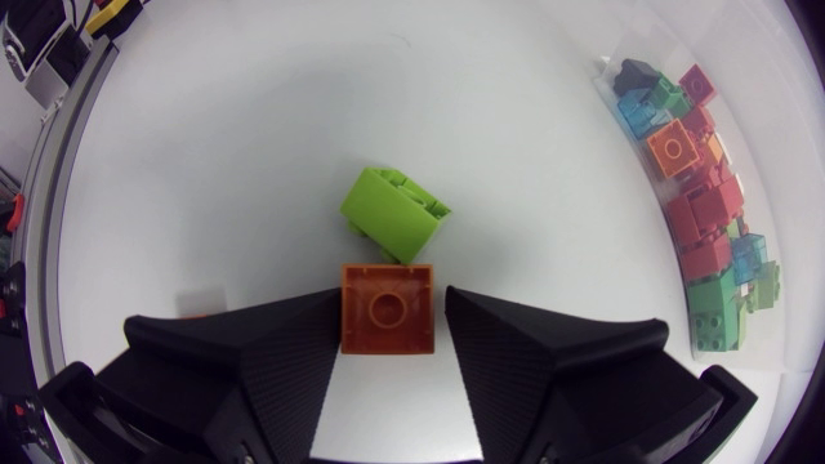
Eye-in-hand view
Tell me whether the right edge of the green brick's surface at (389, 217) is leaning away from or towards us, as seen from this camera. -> towards us
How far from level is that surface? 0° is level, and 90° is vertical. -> 33°
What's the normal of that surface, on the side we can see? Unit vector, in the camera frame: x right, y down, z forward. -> (-0.25, 0.18, -0.95)
